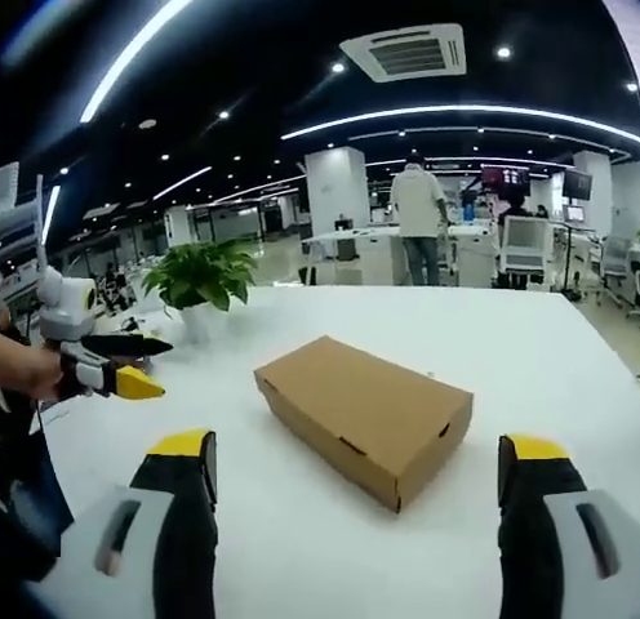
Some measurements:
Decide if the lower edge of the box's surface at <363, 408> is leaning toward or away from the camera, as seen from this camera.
Toward.
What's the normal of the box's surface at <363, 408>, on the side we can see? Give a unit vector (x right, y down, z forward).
(-0.15, -0.93, -0.32)
